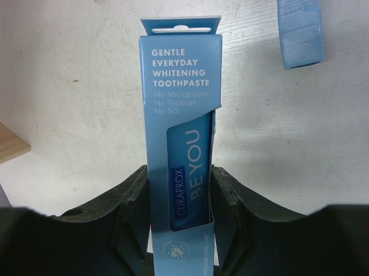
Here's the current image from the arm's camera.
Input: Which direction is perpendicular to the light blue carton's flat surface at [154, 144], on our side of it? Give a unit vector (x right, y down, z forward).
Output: (0.01, 0.29, -0.96)
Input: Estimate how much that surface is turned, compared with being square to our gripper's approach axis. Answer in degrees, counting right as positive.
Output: 0
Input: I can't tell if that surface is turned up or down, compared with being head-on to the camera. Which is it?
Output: Down.
